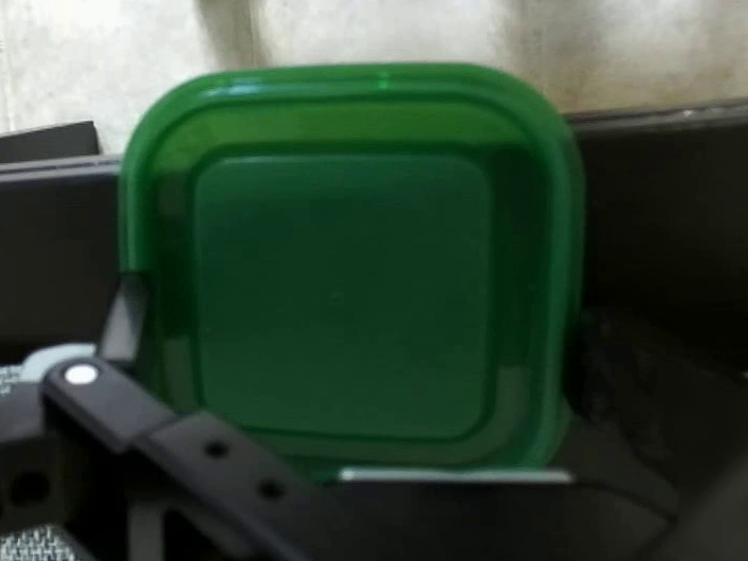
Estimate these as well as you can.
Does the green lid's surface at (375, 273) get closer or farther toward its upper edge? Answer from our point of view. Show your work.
Normal (right, down, forward): x=0.00, y=0.31, z=-0.95
Result: closer

